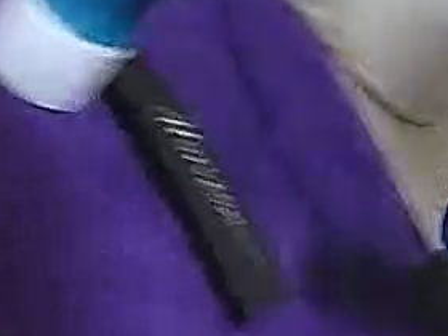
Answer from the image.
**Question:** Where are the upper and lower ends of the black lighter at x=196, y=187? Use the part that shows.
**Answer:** x=118, y=68 and x=266, y=311

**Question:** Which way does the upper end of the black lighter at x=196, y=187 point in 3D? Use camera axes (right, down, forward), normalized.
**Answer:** x=-0.58, y=-0.81, z=0.08

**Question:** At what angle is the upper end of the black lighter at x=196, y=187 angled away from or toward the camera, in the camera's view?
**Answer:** 5° away

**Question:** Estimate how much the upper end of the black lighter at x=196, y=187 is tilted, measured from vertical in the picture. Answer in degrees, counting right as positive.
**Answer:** -31

